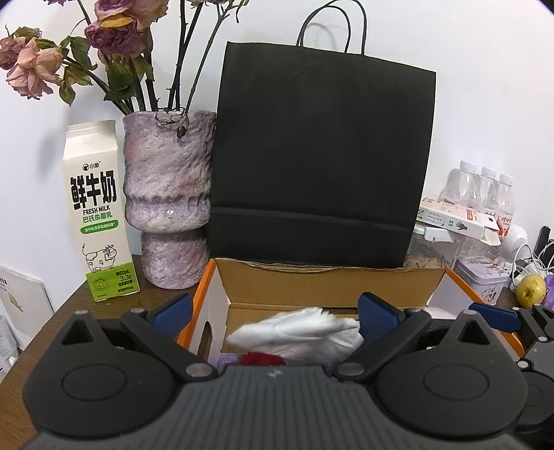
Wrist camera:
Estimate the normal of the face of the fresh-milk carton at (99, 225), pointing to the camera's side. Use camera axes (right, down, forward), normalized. [0.60, 0.32, -0.73]
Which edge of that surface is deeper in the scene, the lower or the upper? Lower.
